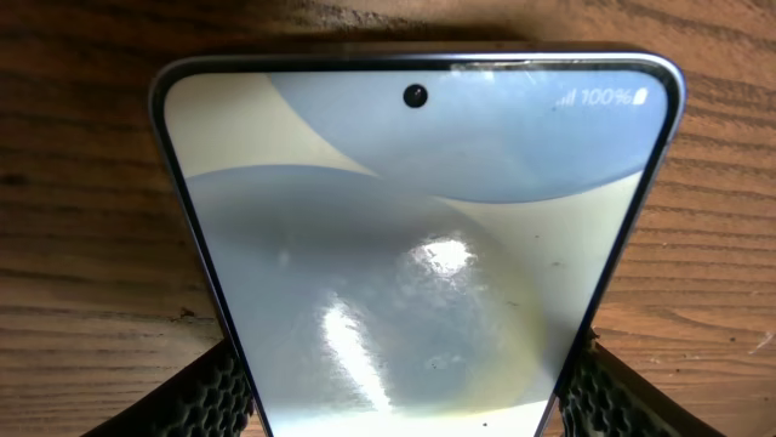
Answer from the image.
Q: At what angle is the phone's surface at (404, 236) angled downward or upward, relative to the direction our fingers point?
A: 8° downward
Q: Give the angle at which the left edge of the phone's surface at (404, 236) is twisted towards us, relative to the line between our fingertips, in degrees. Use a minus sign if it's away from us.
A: 2
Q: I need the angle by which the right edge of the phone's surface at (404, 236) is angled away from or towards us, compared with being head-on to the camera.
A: 4° away from us
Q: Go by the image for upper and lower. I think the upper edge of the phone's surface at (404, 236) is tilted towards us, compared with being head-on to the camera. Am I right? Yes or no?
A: Yes
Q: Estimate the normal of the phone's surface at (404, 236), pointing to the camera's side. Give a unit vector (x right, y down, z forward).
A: x=0.03, y=0.56, z=-0.83
